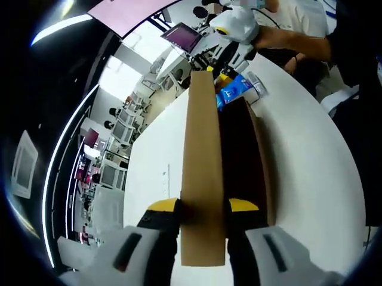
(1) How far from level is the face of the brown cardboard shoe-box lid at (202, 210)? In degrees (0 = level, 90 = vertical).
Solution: 36 degrees
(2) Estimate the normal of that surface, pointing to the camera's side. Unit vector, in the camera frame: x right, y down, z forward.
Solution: (-0.14, -0.50, -0.85)
